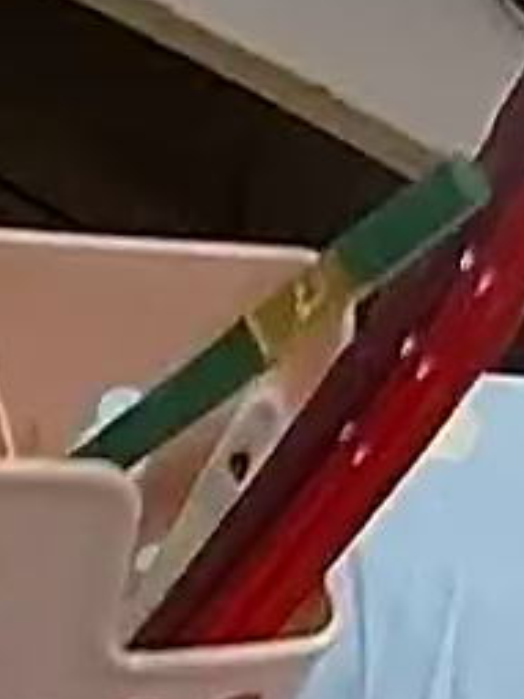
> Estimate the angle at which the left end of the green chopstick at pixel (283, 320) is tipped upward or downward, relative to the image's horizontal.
Downward by 38 deg
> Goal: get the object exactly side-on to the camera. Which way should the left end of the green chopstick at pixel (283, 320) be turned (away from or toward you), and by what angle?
Turn it toward me by 29 deg
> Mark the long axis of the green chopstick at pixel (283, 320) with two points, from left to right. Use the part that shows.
(83, 472) and (478, 163)
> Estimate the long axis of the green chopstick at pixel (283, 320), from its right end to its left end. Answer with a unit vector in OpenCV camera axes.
(-0.70, 0.52, 0.49)
